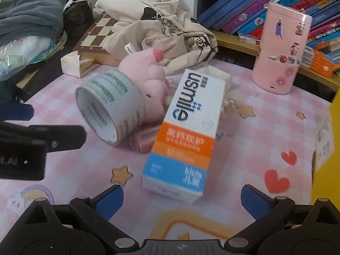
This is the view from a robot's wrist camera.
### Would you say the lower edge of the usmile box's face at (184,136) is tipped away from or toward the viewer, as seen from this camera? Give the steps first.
Normal (right, down, forward): x=0.11, y=-0.55, z=-0.83
Result: toward the viewer

